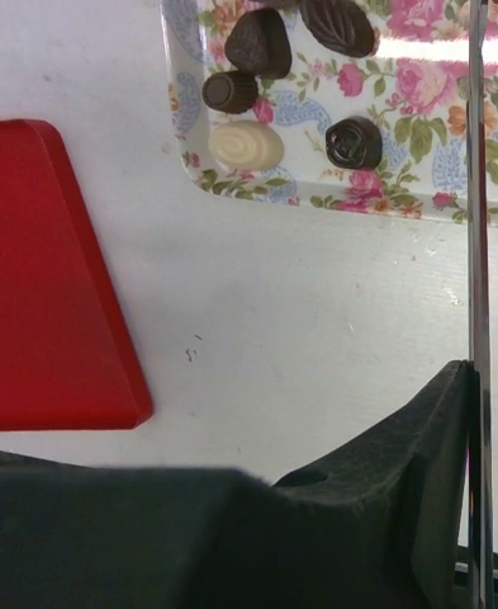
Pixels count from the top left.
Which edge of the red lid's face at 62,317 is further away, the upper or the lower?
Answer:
lower
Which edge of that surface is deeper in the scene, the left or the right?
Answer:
left
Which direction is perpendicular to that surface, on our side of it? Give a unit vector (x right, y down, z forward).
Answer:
x=-0.57, y=0.32, z=-0.76
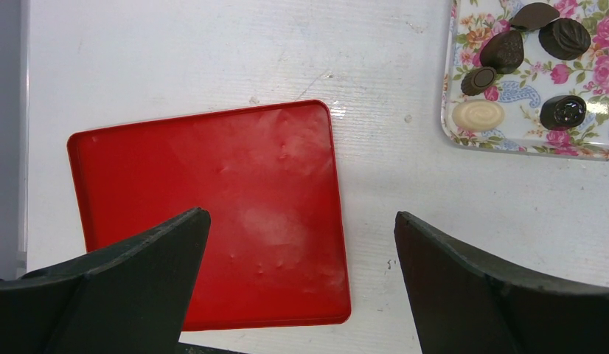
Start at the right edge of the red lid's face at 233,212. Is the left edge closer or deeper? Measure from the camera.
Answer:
deeper
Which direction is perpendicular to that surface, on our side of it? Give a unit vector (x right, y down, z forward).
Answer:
x=-0.12, y=0.07, z=-0.99
